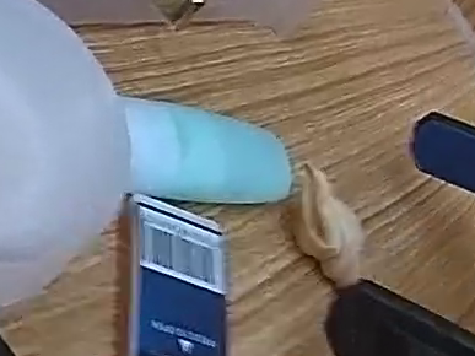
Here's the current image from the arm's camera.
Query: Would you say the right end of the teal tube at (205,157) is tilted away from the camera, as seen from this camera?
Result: yep
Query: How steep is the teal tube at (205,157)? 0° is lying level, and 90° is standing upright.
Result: 2°
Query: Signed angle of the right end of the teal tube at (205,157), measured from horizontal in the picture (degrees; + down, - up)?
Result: 13
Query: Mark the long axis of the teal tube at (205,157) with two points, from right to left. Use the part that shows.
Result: (297,180) and (112,136)
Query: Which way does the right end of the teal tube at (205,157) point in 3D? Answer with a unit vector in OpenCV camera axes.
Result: x=0.69, y=0.15, z=0.71
